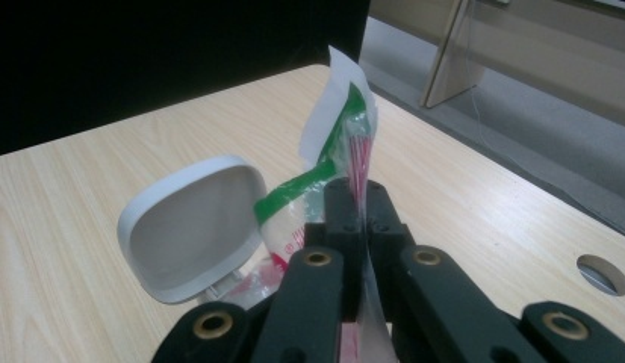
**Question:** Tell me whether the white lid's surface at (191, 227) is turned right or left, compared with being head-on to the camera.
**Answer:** Right.

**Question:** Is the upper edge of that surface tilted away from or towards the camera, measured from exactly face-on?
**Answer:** Towards the camera.

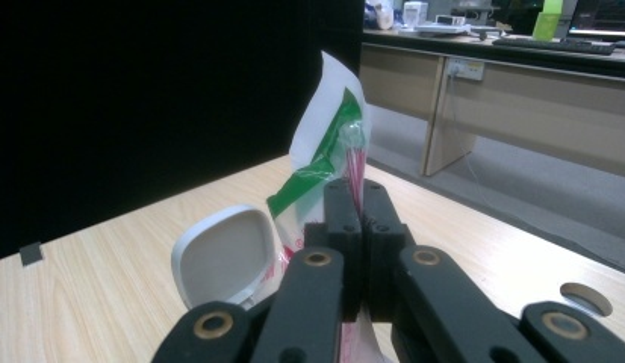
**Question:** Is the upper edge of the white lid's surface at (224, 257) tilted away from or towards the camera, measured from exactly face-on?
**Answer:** Towards the camera.

